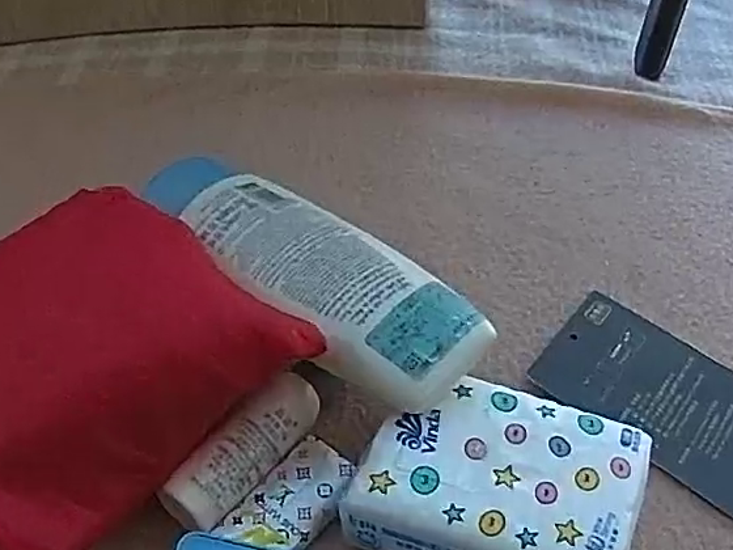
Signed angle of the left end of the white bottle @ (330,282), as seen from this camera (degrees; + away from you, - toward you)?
39
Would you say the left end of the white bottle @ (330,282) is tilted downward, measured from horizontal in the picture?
Nope.
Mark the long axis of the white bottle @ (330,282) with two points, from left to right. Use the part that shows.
(196,183) and (462,385)
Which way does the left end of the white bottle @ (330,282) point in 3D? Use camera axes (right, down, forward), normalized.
x=-0.66, y=-0.48, z=0.57
